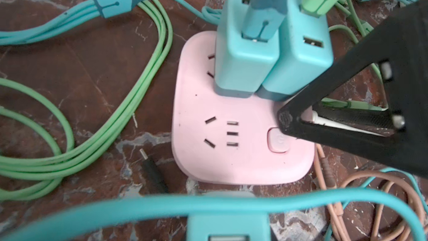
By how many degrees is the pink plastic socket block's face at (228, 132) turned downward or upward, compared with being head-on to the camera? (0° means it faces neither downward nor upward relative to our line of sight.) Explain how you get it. Normal (right, down, forward): [0.19, -0.27, -0.94]
Result: 14 degrees up
